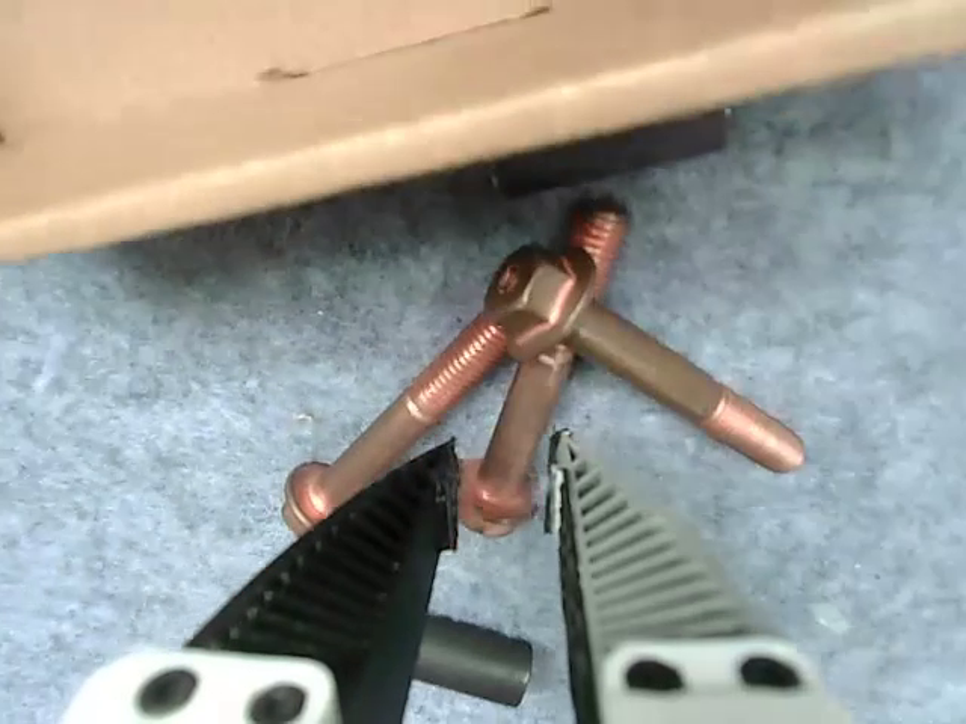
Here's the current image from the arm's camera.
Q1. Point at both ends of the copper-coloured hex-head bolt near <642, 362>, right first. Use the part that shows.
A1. <801, 463> and <499, 271>

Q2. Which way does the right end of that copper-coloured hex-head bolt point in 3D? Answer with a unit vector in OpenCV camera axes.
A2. (0.82, 0.48, 0.31)

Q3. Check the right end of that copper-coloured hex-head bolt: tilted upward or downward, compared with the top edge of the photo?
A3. down

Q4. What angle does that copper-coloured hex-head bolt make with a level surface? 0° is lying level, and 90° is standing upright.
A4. 4°

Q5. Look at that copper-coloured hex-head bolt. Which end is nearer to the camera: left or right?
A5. left

